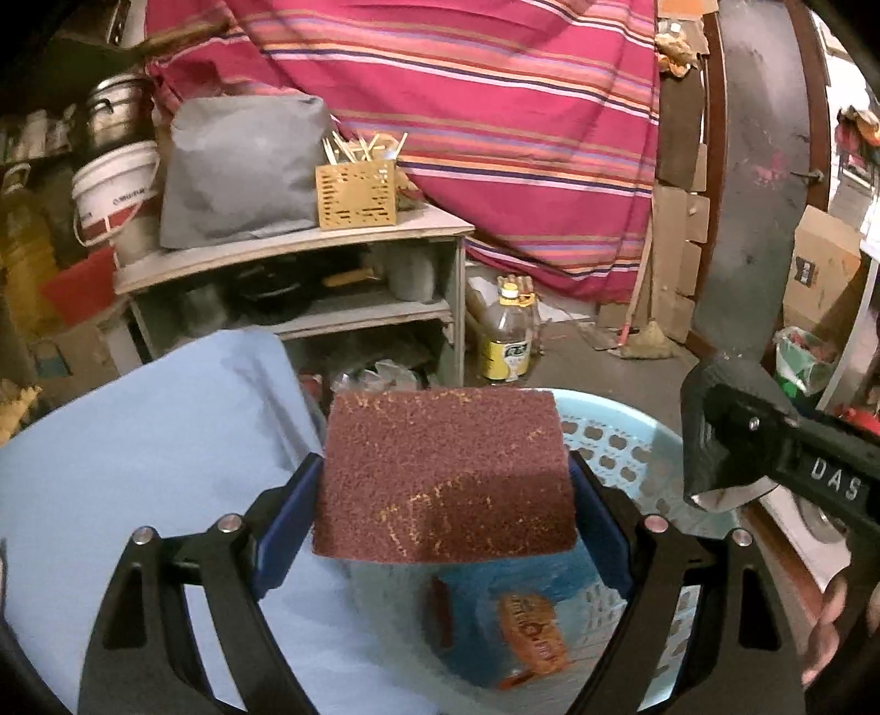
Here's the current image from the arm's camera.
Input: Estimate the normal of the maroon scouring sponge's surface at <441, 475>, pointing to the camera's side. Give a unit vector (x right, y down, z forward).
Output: (-0.06, -0.60, -0.80)
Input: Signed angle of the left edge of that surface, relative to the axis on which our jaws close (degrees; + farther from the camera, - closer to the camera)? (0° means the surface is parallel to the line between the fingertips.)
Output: 4
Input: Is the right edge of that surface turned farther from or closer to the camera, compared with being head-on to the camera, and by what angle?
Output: 3 degrees closer
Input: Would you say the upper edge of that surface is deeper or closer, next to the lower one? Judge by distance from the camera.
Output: deeper
